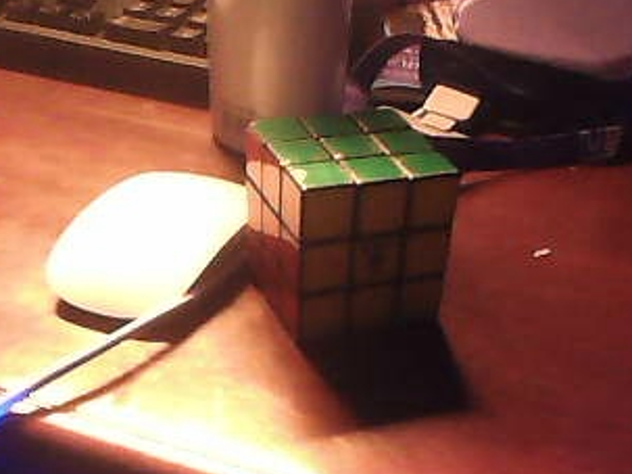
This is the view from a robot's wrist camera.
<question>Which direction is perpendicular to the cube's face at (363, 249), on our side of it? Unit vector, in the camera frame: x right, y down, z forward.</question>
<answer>x=0.36, y=0.42, z=-0.83</answer>
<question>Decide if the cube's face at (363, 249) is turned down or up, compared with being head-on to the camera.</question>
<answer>down</answer>
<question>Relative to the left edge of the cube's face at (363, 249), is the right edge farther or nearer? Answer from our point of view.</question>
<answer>farther</answer>
